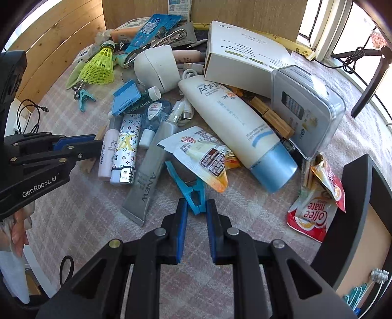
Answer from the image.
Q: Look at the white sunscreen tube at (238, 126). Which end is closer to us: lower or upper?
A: lower
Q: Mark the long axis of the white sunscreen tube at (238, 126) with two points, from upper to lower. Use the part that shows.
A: (184, 76) and (286, 182)
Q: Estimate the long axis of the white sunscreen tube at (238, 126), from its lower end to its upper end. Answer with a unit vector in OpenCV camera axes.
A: [-0.59, -0.76, 0.29]
